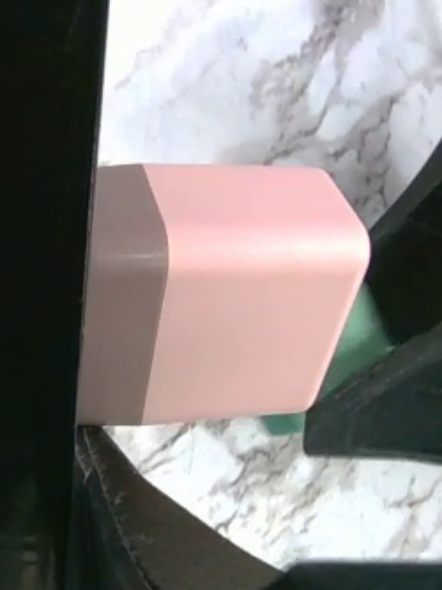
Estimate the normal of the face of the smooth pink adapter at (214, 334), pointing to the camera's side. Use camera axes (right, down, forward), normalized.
[0.29, 0.63, -0.72]
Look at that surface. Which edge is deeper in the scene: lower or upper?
Lower.
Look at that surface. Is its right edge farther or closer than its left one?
Farther.
